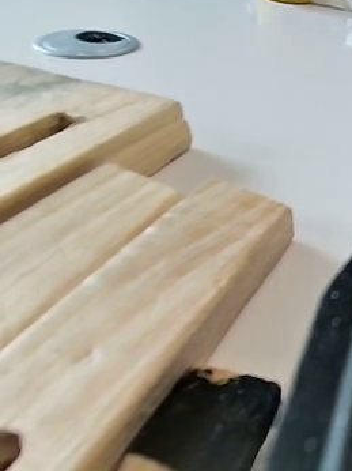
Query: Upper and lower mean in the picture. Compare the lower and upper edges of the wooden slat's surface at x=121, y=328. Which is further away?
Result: upper
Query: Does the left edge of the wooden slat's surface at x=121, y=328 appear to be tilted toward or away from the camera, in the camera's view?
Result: away
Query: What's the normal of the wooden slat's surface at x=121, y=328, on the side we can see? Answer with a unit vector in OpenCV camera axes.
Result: (-0.12, -0.75, -0.65)
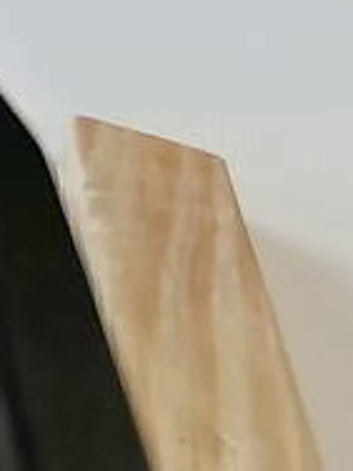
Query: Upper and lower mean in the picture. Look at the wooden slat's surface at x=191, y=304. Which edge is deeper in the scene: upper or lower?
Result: upper
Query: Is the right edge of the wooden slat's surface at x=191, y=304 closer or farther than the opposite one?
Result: farther
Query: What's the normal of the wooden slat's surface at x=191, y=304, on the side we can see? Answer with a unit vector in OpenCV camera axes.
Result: (0.28, -0.61, -0.74)
